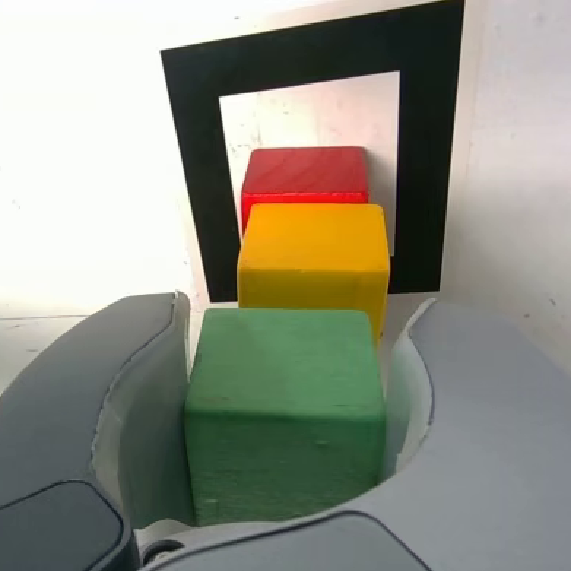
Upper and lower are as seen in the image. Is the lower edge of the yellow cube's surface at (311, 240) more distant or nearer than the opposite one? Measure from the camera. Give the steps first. Normal (right, down, forward): x=0.01, y=-0.82, z=-0.58
Result: Nearer
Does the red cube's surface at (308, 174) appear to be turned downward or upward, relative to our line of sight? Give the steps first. Normal (right, down, forward): x=-0.02, y=-0.83, z=-0.56
Result: Up
